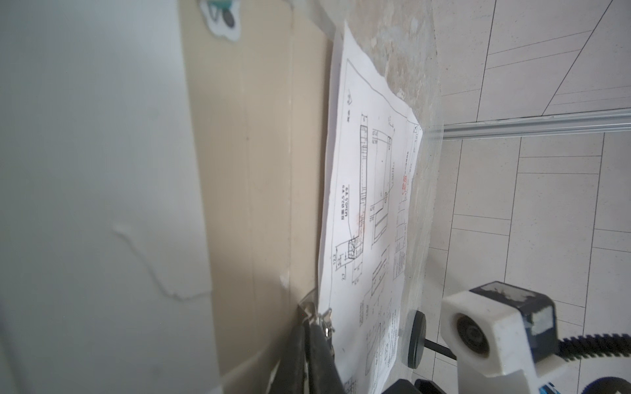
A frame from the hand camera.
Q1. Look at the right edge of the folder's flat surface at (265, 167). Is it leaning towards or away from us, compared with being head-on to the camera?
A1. Away from us.

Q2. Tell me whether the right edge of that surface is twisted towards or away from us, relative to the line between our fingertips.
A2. Away from us.

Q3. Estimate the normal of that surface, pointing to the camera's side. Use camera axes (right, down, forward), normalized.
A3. (0.82, 0.10, -0.56)

